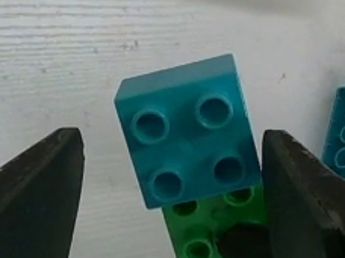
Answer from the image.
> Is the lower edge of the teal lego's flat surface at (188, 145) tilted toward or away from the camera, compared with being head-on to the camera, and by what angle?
Away from the camera by 22 degrees
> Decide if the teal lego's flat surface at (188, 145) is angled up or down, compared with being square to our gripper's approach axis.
Up
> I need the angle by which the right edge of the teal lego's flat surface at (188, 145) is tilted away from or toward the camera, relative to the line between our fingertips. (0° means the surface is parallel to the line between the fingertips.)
0 degrees
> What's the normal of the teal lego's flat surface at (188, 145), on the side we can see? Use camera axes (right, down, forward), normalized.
[-0.04, 0.35, -0.94]
